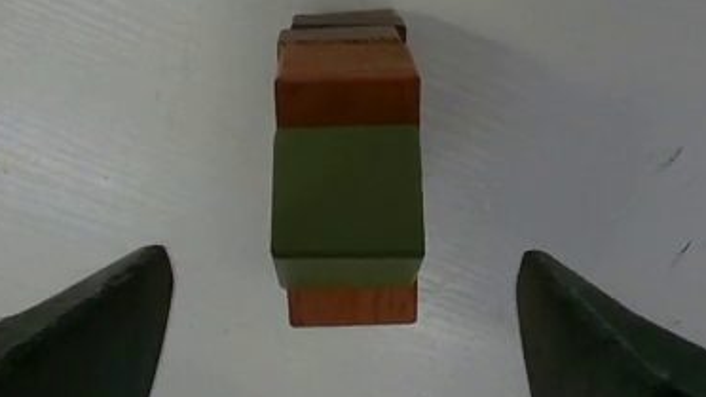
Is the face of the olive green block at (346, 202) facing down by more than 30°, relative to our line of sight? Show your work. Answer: Normal (right, down, forward): [0.01, -0.27, -0.96]
Result: nope
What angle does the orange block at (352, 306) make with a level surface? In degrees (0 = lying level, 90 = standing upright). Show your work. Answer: Ends: right (417, 305); left (287, 308)
Axis, left to right (right, down, forward): [1.00, -0.01, 0.08]
Up: [0.04, 0.42, -0.91]
Result: 2°
